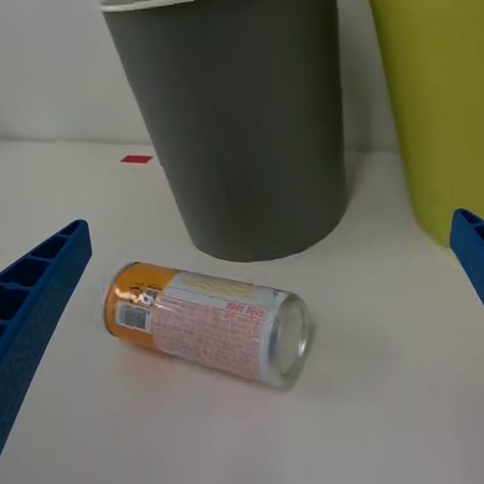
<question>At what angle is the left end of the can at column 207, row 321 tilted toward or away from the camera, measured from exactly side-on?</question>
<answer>33 degrees away</answer>
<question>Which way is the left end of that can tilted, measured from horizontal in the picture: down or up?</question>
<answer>up</answer>
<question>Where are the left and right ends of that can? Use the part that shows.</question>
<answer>column 107, row 292 and column 307, row 349</answer>
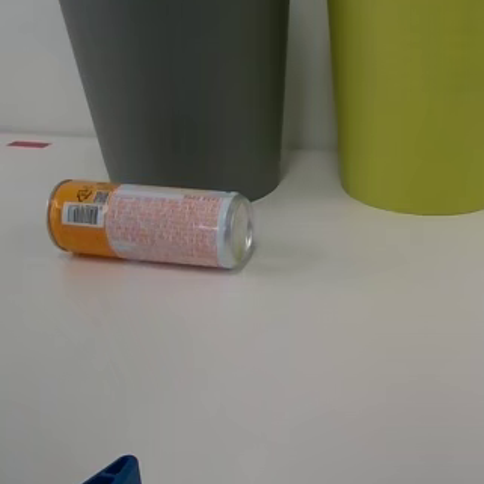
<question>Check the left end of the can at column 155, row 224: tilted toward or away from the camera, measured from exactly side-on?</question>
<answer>away</answer>
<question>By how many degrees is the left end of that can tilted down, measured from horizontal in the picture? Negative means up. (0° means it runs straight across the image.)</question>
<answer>-6</answer>
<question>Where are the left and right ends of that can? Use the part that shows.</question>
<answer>column 47, row 212 and column 253, row 235</answer>
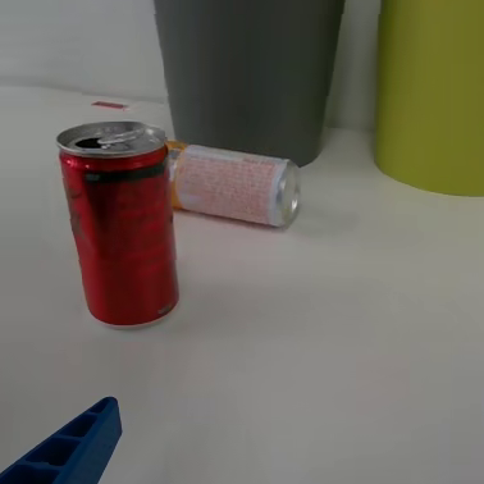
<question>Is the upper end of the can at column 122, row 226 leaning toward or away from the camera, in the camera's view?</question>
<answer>toward</answer>
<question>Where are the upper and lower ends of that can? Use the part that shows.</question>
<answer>column 109, row 121 and column 134, row 326</answer>
